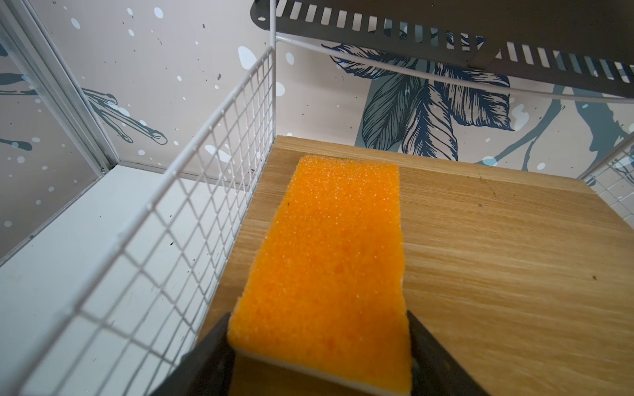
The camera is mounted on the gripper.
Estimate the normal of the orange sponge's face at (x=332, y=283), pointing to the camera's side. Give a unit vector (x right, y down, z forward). (0.04, -0.75, -0.67)
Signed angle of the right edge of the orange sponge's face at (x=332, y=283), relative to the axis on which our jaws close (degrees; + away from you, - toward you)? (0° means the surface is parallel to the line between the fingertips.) 2
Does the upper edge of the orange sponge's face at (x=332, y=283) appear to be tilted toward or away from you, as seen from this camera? away from me
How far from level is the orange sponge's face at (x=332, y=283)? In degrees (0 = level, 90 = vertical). 6 degrees
